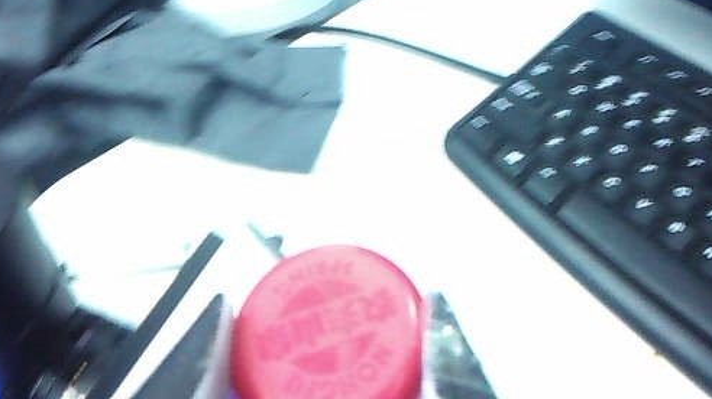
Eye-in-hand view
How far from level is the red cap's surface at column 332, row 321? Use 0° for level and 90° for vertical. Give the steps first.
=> Normal (right, down, forward): [-0.12, -0.65, -0.75]
Up: [-0.10, -0.57, -0.82]
Result: 6 degrees.
